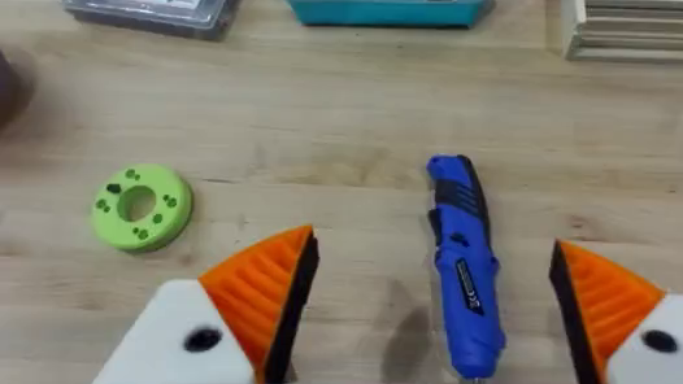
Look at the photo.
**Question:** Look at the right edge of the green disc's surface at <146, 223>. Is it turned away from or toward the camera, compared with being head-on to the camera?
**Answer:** Toward the camera.

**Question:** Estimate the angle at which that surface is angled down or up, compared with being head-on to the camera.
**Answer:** 22° up.

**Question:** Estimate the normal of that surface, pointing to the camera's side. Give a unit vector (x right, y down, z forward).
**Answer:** [-0.17, -0.38, -0.91]

